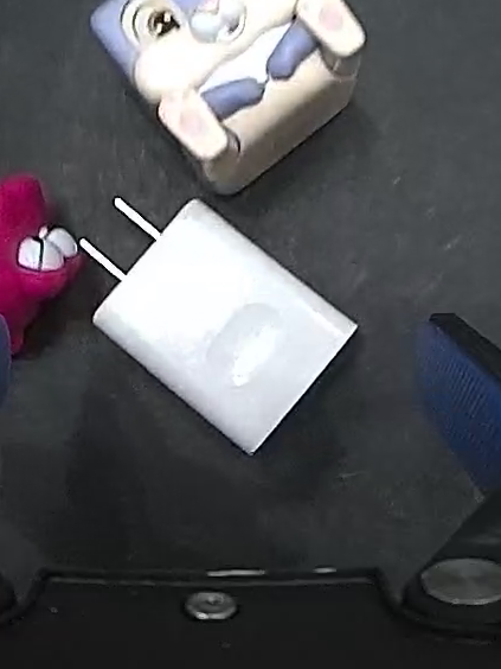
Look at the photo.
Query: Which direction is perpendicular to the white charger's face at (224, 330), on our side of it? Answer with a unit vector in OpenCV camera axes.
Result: [-0.09, 0.02, -1.00]
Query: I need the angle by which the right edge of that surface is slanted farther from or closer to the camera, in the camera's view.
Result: 7° closer
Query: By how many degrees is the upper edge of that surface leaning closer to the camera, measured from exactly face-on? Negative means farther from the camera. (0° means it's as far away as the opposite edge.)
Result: 1
